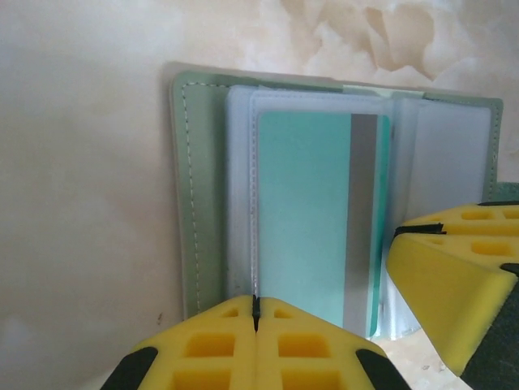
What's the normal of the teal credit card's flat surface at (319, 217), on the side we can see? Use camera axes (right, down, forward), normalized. x=0.48, y=0.14, z=-0.86
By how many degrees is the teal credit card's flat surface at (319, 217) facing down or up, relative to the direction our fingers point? up by 17°
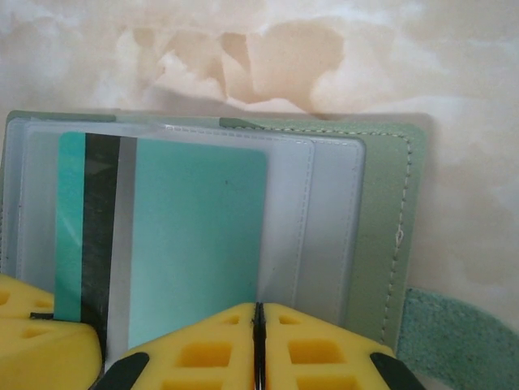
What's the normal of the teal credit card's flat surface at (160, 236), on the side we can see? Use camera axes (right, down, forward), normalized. x=-0.14, y=0.01, z=-0.99
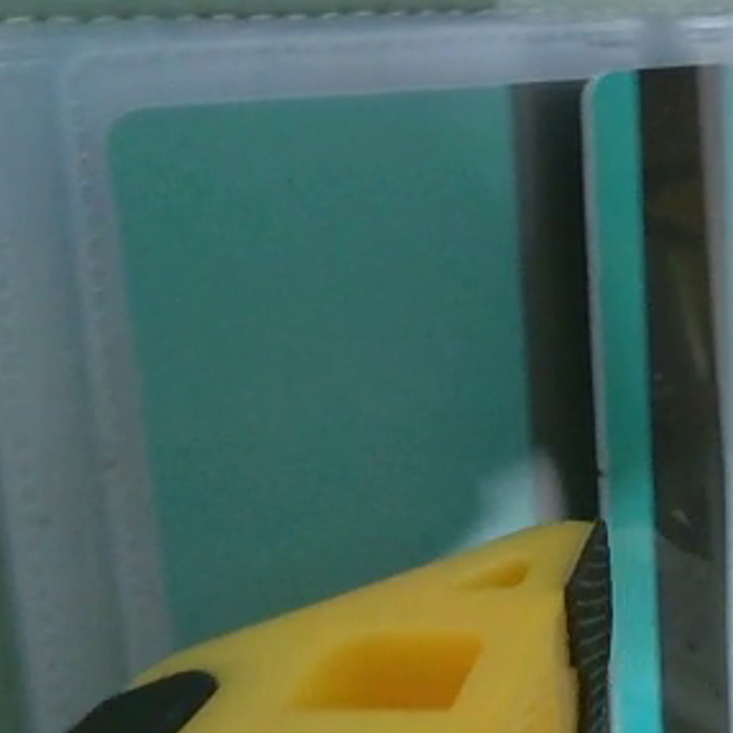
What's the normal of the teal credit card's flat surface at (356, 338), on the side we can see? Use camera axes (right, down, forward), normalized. x=0.32, y=0.24, z=-0.92
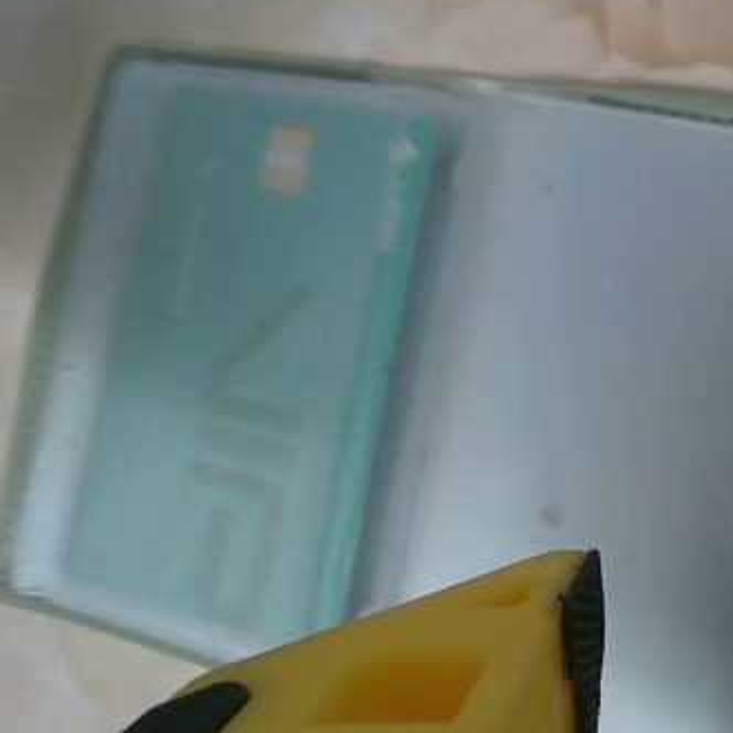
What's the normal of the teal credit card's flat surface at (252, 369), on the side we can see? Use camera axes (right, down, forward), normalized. x=-0.60, y=0.00, z=-0.80
